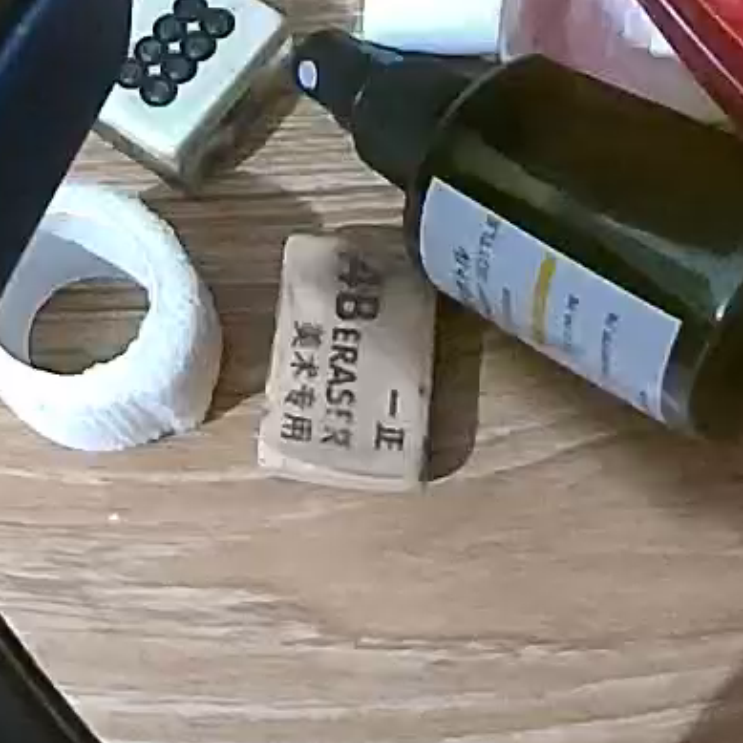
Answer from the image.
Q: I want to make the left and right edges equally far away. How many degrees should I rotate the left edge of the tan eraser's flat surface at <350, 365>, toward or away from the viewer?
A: turn it 5 degrees toward the viewer
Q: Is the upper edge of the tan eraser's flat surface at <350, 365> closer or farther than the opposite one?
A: farther
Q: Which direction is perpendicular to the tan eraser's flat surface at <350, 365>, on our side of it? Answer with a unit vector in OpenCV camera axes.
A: (-0.07, -0.27, -0.96)
